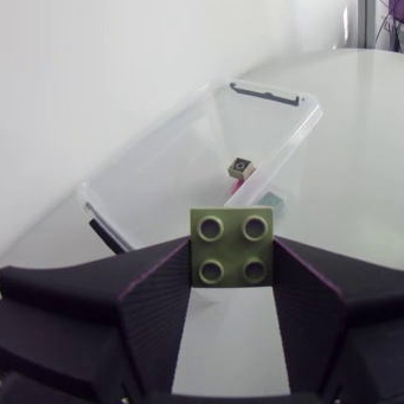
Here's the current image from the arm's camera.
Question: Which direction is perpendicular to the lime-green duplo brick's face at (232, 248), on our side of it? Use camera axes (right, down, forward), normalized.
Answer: [-0.13, -0.01, -0.99]

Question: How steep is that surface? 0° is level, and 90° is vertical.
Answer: 39°.

